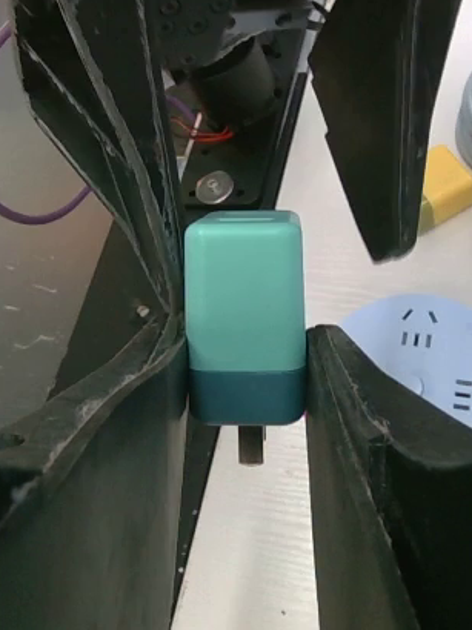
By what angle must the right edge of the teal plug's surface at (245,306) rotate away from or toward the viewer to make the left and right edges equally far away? turn it 5° away from the viewer
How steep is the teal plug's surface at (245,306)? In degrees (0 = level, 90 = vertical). 37°
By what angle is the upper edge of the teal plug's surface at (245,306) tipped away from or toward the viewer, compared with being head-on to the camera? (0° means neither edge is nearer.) 8° toward
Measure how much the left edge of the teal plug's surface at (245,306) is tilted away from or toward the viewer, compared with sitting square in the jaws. 4° away
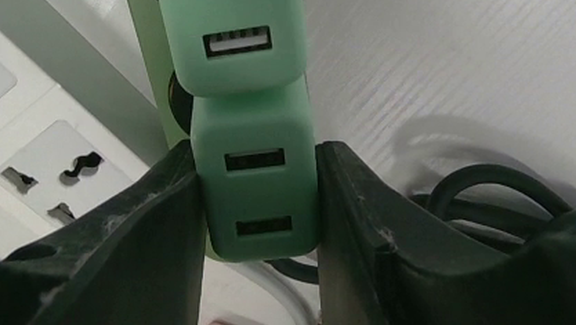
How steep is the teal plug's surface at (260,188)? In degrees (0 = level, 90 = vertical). 4°
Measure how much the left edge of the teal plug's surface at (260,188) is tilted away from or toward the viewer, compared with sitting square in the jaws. 2° toward
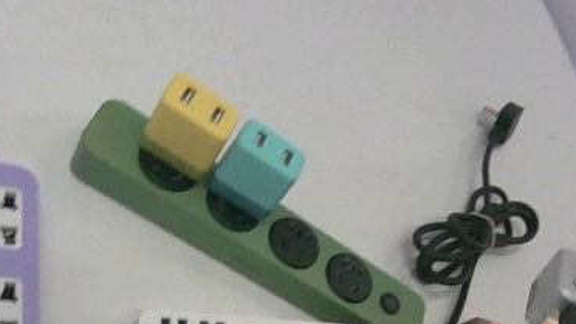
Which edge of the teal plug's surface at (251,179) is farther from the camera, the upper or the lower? lower
